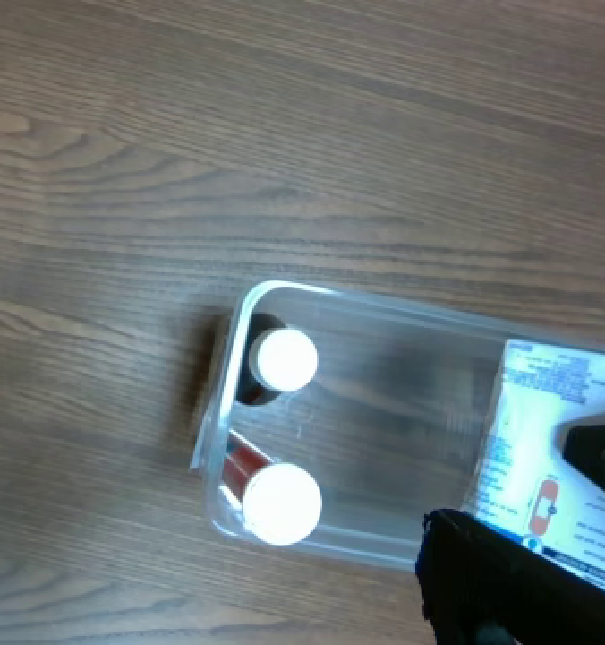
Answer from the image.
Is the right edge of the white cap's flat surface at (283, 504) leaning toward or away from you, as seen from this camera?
away
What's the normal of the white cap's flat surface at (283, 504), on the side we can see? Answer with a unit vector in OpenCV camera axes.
[0.33, -0.04, -0.94]
